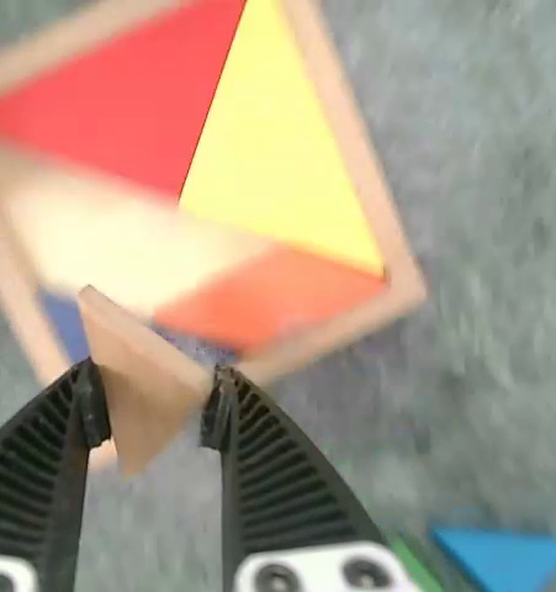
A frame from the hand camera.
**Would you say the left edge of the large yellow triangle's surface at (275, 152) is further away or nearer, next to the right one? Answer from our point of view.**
nearer

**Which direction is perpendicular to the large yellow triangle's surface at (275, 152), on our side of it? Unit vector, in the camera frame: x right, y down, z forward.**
x=0.24, y=0.14, z=-0.96

